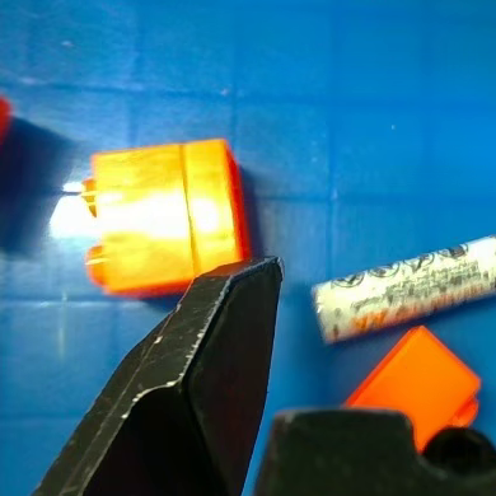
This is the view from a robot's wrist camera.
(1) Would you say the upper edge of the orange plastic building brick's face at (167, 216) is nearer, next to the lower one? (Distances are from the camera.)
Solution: no
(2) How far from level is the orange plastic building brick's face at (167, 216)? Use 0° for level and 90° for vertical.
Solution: 3°
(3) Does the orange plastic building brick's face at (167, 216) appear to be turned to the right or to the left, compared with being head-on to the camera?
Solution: left
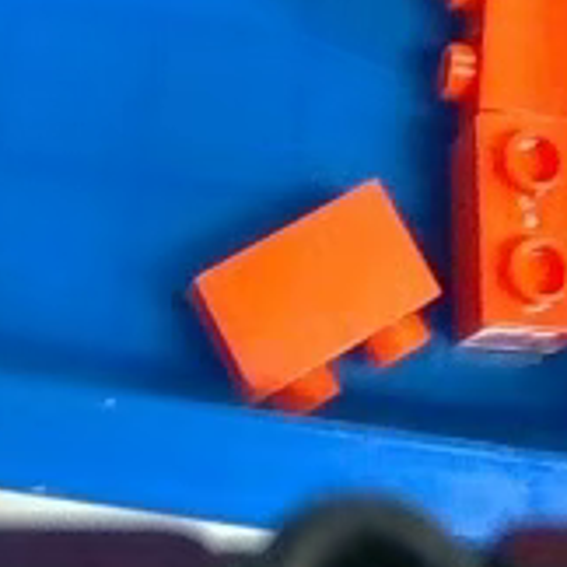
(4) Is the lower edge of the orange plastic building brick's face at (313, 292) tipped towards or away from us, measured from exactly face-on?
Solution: towards
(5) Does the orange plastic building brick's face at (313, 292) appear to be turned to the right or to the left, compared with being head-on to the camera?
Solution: right
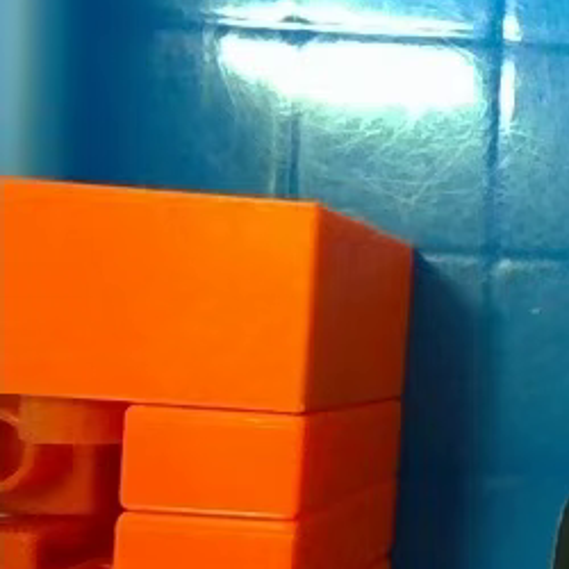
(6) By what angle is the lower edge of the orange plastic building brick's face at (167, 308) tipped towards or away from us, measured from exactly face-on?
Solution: towards by 3°
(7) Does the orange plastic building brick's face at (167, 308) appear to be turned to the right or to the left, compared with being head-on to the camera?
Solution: left
